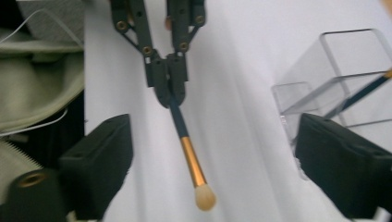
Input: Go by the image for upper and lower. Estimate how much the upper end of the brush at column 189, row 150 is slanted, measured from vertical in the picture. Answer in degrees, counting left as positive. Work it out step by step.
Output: Ends: upper column 169, row 96; lower column 210, row 209
Result: 20
